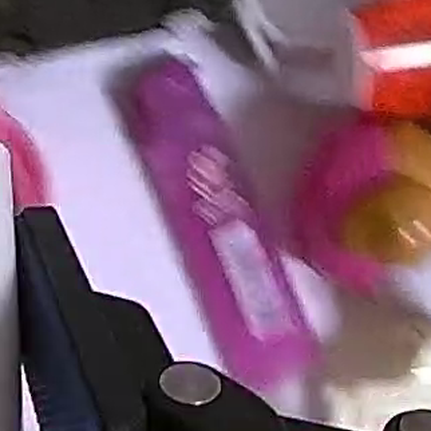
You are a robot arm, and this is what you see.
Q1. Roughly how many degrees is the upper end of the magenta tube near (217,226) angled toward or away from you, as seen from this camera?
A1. 6° away

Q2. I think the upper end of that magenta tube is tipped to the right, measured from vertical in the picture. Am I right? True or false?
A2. false

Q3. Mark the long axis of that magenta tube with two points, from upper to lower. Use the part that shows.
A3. (143,60) and (282,395)

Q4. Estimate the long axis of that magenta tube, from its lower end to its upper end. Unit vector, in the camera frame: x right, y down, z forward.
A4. (-0.41, -0.91, 0.11)

